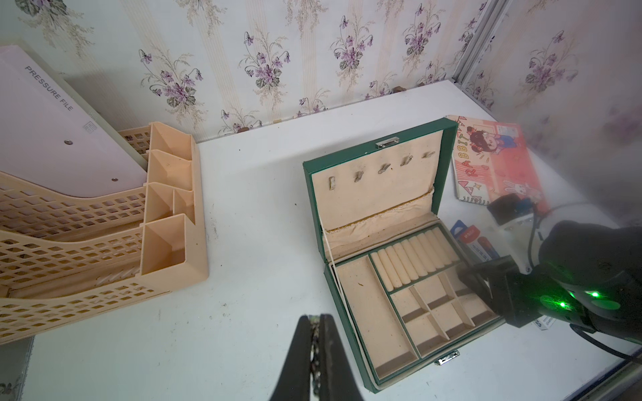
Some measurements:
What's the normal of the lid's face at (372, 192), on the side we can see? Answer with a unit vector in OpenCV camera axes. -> x=0.39, y=0.54, z=-0.75
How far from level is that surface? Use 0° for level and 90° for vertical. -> 69°
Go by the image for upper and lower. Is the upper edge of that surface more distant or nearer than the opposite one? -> nearer
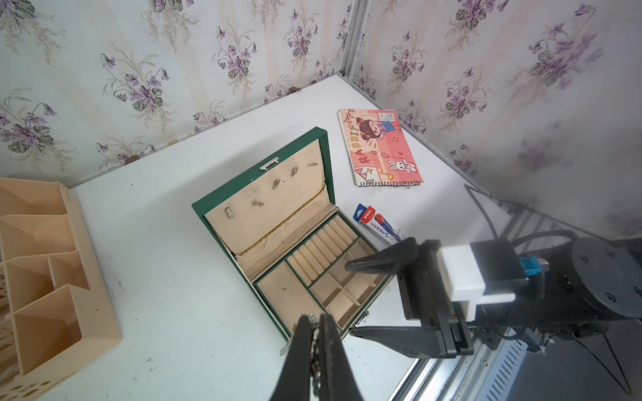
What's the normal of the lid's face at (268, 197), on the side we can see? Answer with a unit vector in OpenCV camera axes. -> x=0.71, y=0.46, z=-0.54
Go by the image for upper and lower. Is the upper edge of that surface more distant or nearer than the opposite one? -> nearer
